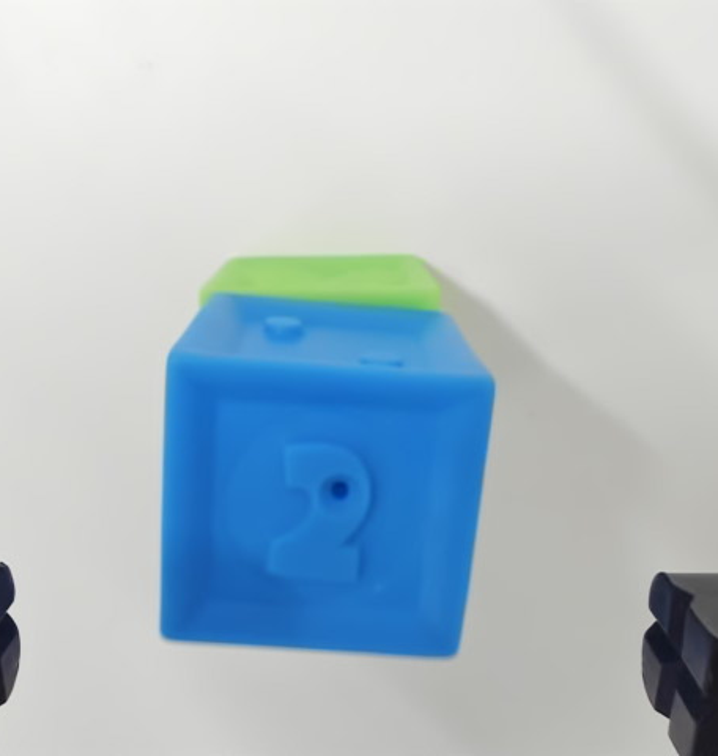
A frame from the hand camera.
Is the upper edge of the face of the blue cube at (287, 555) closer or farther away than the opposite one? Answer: closer
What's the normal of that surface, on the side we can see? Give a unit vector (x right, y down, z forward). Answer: (0.05, 0.24, -0.97)
